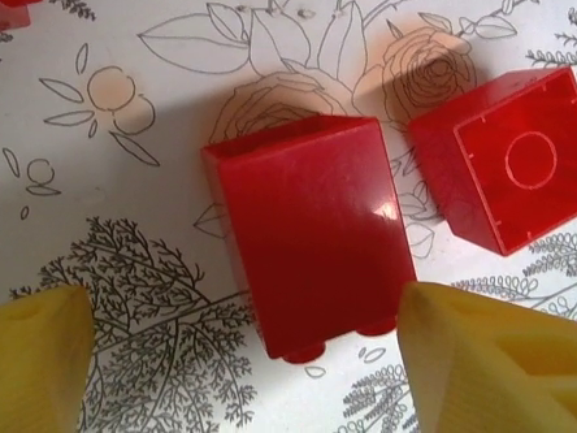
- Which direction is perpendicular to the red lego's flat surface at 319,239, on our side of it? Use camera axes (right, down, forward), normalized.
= [0.28, 0.22, -0.93]
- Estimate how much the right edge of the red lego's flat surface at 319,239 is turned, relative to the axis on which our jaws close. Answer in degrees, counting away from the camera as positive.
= 11
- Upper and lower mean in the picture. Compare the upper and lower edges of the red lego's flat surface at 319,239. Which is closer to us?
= The upper edge.
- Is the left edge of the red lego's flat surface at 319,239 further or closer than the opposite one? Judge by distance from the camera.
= Closer.
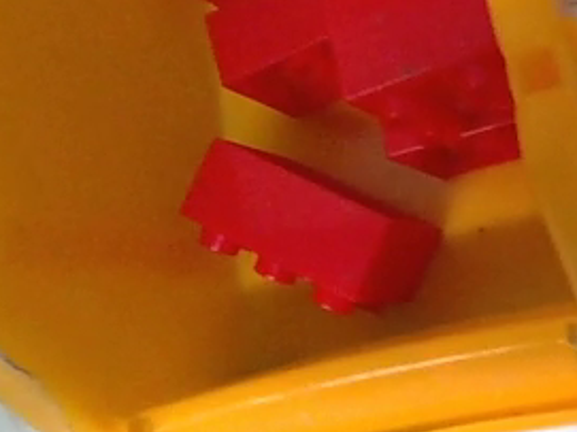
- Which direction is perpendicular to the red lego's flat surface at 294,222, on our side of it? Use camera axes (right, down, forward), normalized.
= [-0.54, -0.08, -0.84]
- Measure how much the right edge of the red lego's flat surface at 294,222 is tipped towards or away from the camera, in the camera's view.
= 32° towards the camera.
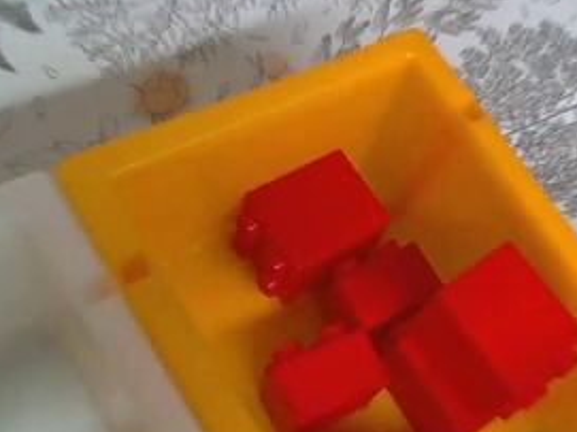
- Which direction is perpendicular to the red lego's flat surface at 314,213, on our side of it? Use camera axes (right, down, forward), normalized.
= [0.15, -0.43, -0.89]
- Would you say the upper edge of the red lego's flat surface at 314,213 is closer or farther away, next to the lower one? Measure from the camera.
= Farther away.
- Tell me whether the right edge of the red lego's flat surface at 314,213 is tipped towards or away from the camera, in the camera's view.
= Away from the camera.
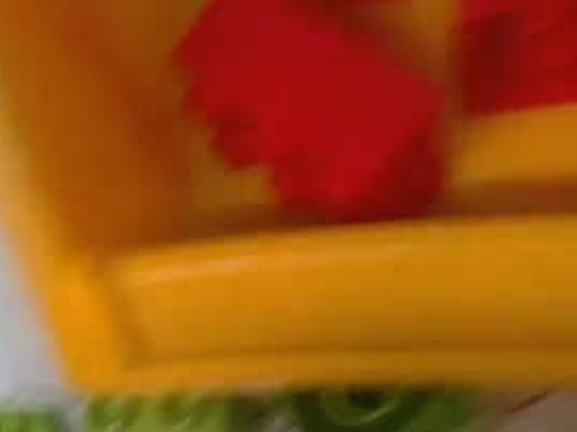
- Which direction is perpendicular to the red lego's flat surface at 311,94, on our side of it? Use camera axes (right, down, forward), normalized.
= [-0.27, -0.38, -0.89]
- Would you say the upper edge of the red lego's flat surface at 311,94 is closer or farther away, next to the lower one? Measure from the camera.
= Farther away.
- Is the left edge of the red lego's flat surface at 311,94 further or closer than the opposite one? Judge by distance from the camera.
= Further.
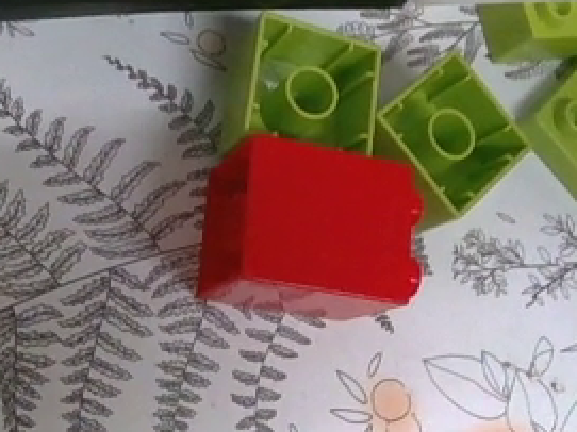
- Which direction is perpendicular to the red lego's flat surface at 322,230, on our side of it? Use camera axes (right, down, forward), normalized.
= [0.38, -0.21, -0.90]
